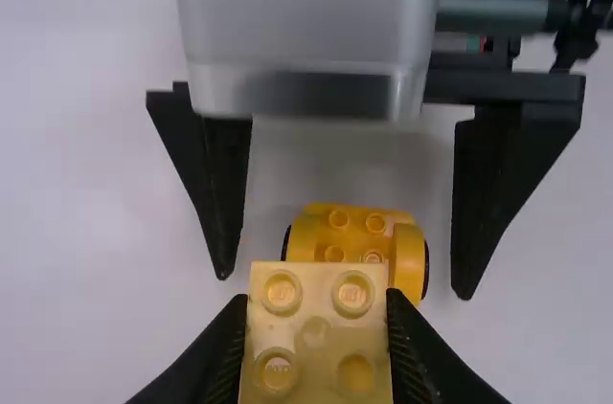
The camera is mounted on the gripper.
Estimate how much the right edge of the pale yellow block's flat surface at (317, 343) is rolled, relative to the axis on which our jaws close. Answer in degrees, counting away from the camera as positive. -3
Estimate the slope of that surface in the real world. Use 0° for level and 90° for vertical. 3°
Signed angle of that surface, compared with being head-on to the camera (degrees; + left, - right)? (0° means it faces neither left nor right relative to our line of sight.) 3
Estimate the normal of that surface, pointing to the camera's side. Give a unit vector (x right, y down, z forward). (-0.08, -0.36, -0.93)
